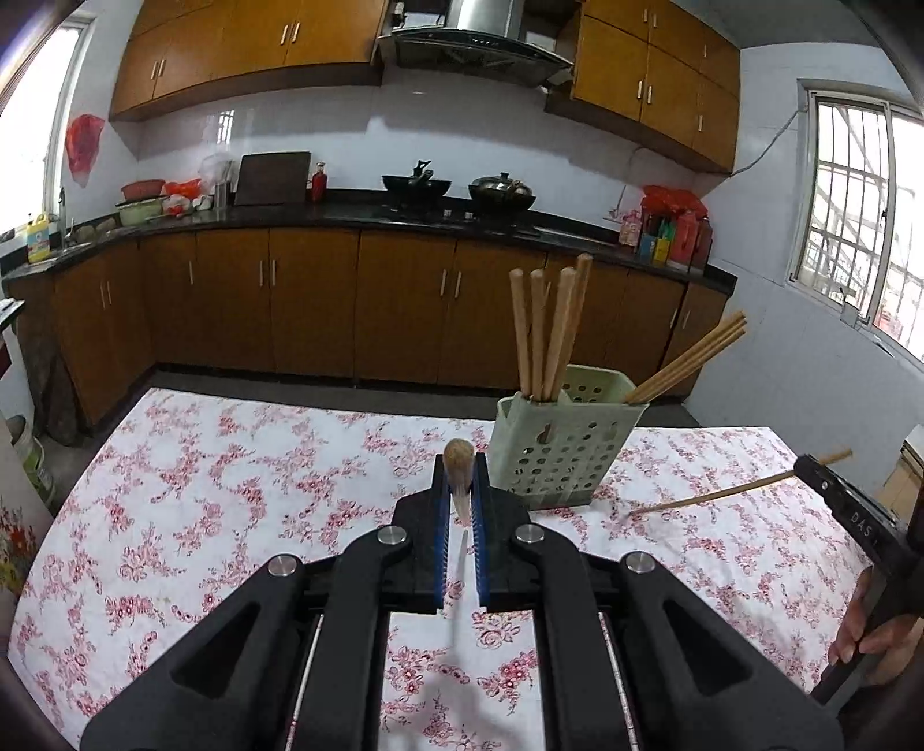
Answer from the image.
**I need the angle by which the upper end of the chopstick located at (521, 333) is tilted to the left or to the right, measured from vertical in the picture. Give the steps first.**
Ends: upper (515, 268); lower (525, 398)
Result: Left by 5°

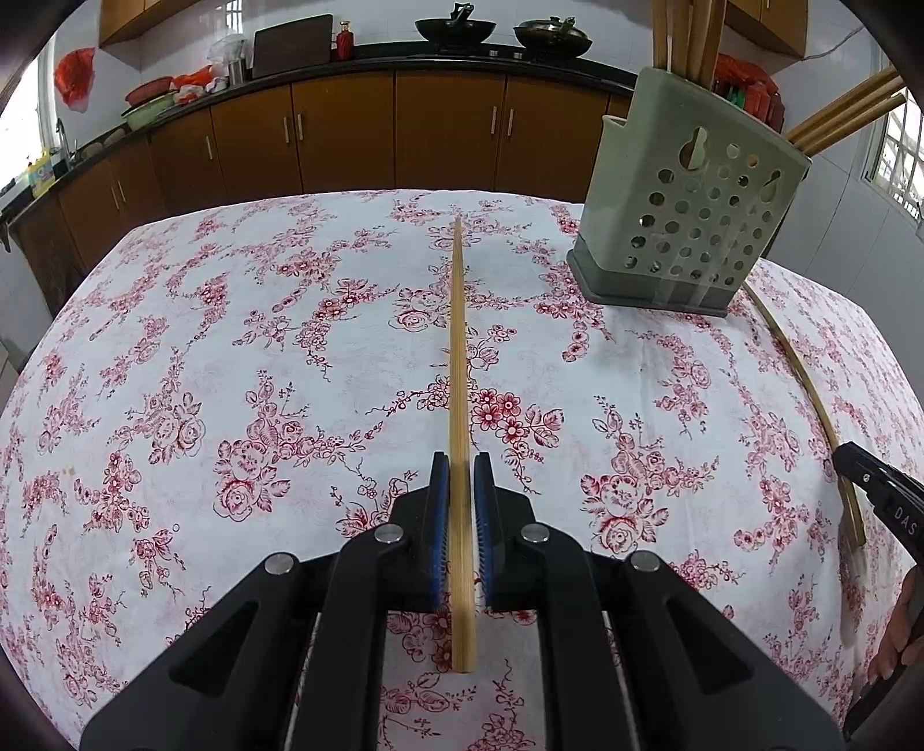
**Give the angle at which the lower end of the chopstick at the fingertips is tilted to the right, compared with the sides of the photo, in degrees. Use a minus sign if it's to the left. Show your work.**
Ends: lower (464, 672); upper (456, 218)
Result: 1

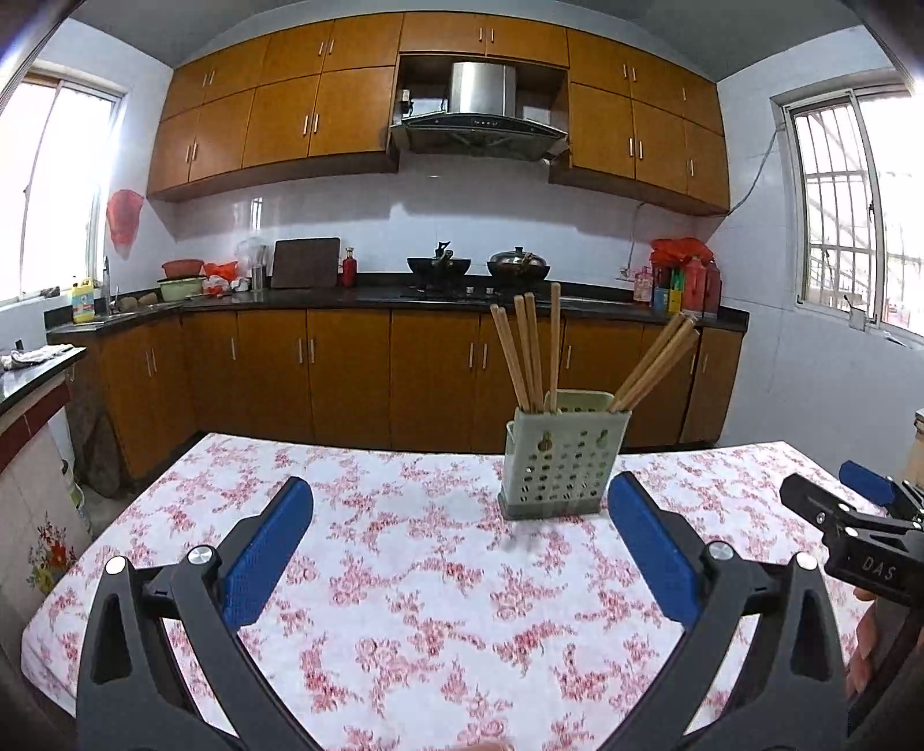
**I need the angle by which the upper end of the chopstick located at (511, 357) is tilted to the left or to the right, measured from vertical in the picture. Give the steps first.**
Ends: upper (496, 303); lower (526, 411)
Result: Left by 15°

